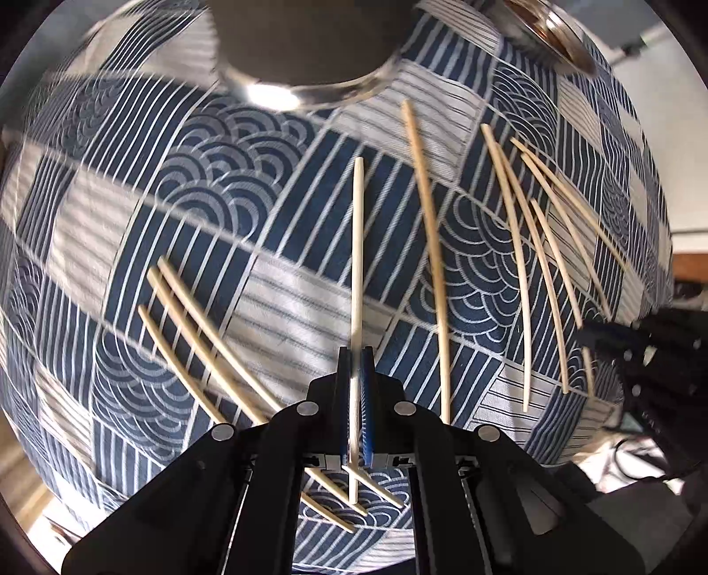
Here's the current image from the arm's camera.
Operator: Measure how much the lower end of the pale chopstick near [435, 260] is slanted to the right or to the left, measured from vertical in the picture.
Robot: 7 degrees right
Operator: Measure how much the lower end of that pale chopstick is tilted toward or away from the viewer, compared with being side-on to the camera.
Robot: 2 degrees away
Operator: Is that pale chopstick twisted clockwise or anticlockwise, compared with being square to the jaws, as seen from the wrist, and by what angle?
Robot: 8 degrees anticlockwise
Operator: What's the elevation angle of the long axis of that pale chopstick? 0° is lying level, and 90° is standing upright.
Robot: 0 degrees
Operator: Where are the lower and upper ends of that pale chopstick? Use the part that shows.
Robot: [445, 424] and [404, 100]
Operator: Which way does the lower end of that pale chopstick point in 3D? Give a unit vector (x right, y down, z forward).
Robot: [0.14, 0.99, 0.08]
